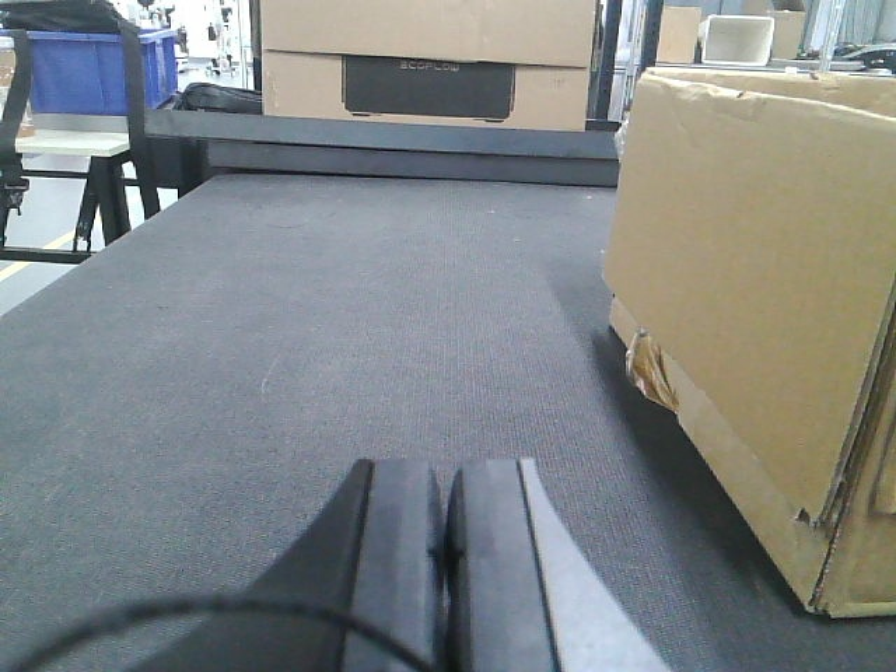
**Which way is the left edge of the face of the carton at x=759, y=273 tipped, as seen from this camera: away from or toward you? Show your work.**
Normal (right, down, forward): (-1.00, -0.01, -0.09)
Result: away

